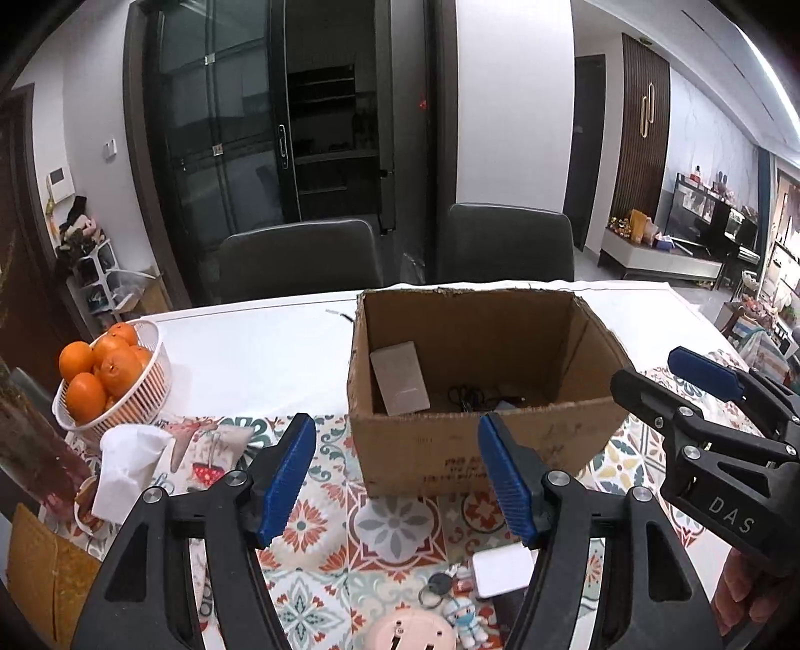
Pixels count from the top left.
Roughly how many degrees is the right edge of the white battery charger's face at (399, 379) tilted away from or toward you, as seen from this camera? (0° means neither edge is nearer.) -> 0 deg
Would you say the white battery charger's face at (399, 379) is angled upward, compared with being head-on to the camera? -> No
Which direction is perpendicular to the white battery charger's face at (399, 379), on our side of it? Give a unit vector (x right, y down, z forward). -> (0.00, 0.09, -1.00)
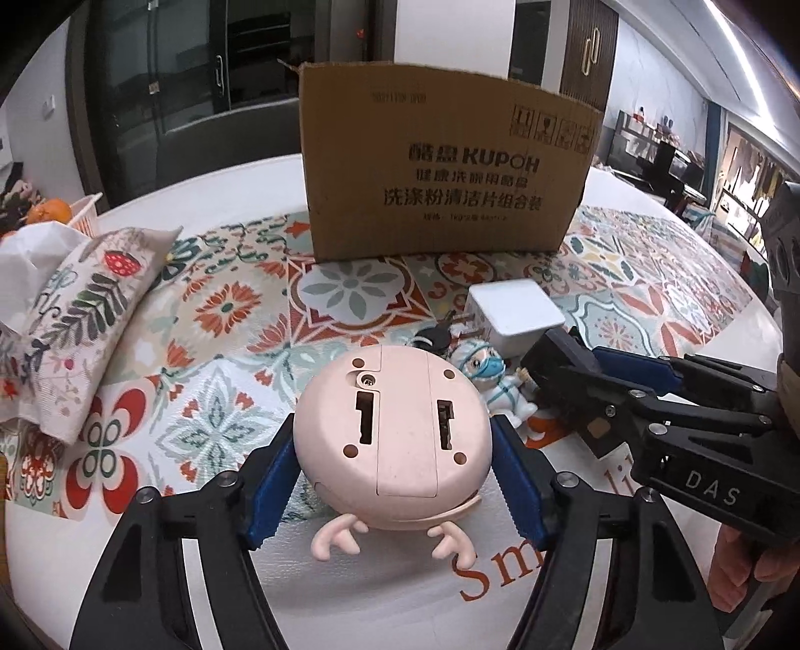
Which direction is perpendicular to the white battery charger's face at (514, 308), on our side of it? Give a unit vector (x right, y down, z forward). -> (0.05, -0.69, -0.72)
